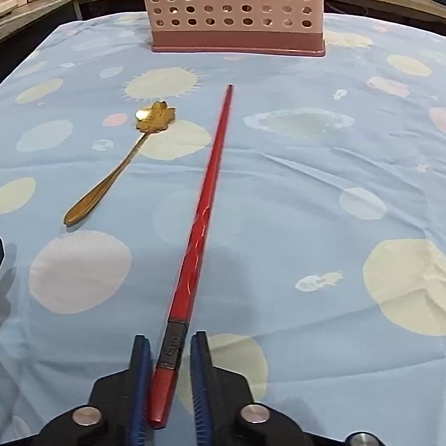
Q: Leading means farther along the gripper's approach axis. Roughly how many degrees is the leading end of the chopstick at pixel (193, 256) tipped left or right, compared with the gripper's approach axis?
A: 15° right
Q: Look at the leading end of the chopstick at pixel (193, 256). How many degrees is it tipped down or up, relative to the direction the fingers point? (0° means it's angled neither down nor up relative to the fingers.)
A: 38° up
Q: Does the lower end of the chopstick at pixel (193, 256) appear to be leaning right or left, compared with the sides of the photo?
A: Left
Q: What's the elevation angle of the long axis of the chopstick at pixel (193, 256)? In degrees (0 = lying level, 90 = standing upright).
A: 1°
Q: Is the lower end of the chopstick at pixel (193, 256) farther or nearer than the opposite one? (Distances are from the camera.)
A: Nearer
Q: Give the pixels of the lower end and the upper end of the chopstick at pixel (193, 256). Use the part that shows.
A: (152, 427) and (230, 85)
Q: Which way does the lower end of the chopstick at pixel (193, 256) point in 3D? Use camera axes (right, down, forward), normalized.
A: x=-0.12, y=0.71, z=-0.70
